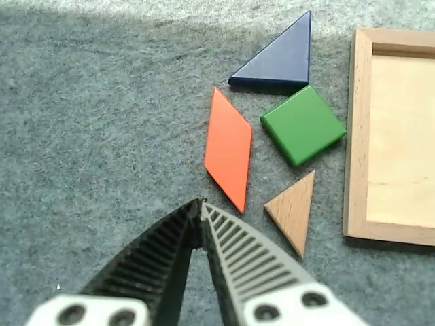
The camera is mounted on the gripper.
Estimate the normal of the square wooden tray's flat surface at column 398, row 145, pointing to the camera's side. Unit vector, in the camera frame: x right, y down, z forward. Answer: [-0.06, -0.15, -0.99]
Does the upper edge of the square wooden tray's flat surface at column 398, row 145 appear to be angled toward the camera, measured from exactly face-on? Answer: No
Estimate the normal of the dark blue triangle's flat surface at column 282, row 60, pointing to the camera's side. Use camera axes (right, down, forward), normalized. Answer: [-0.07, -0.15, -0.99]
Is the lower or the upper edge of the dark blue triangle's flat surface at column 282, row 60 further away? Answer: Upper
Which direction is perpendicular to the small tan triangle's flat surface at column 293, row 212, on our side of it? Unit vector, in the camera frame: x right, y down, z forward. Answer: [-0.06, -0.16, -0.99]
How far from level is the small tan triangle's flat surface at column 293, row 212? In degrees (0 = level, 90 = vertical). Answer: 1°
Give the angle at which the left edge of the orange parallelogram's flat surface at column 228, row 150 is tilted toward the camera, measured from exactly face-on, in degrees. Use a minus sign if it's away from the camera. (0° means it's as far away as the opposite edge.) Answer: -3
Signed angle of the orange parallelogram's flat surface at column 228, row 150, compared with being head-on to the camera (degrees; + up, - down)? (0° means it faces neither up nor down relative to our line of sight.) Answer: 11
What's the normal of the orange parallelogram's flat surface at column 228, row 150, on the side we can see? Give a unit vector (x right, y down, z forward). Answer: [-0.09, -0.15, -0.98]
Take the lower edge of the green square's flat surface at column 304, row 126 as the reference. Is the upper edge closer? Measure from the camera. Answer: No
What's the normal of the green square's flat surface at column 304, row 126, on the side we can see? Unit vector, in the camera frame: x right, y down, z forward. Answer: [-0.07, -0.16, -0.99]
